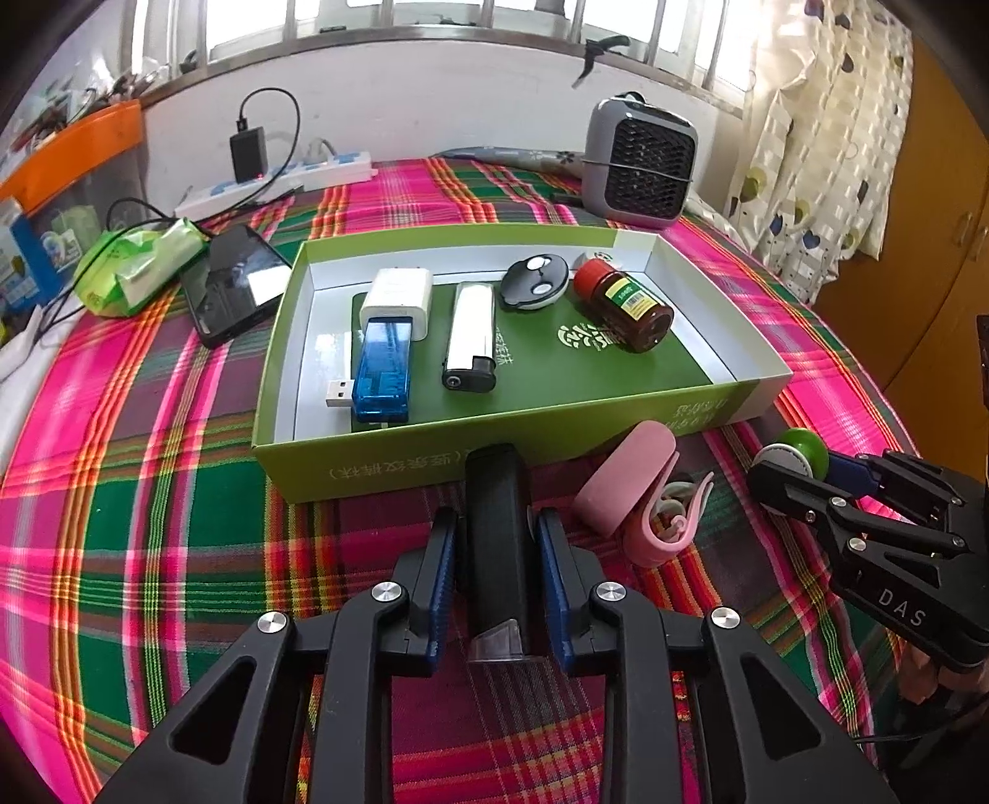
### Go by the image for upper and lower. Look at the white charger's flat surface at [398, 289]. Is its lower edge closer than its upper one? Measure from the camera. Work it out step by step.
Normal (right, down, forward): x=0.12, y=-0.67, z=-0.73
Result: Yes

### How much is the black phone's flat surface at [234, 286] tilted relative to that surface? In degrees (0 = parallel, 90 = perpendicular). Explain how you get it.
Normal (right, down, forward): x=0.11, y=-0.64, z=-0.76
Other normal: x=0.12, y=-0.67, z=-0.73
Result: 3 degrees

